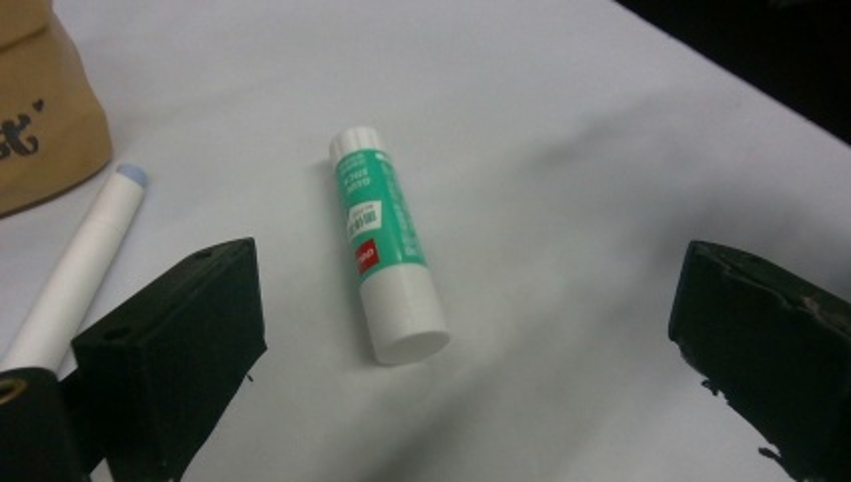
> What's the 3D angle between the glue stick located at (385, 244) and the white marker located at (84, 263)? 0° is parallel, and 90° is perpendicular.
16 degrees
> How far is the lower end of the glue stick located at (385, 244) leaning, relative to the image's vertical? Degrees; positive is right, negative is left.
16
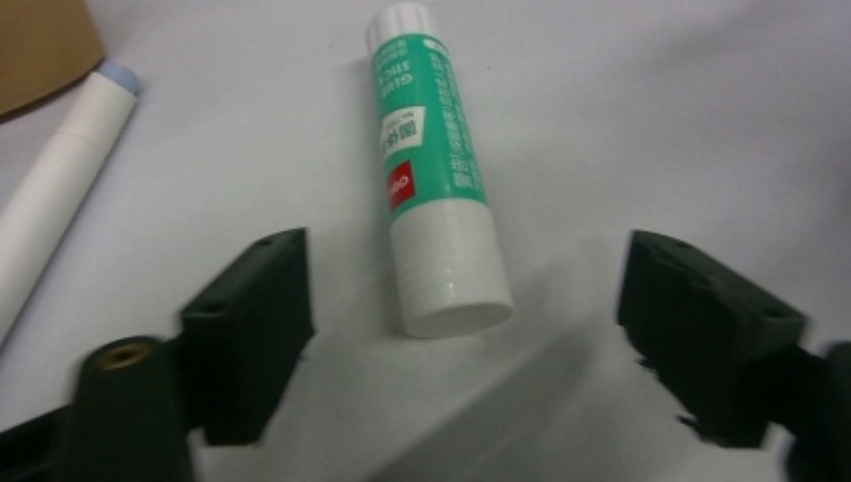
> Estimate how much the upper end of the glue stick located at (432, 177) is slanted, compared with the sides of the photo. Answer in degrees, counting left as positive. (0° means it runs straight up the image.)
11
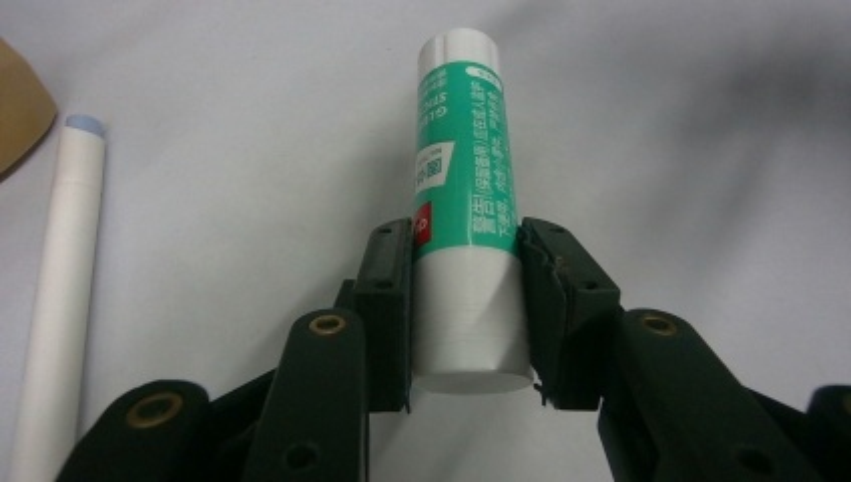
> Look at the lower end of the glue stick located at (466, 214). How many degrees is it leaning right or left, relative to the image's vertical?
3 degrees right
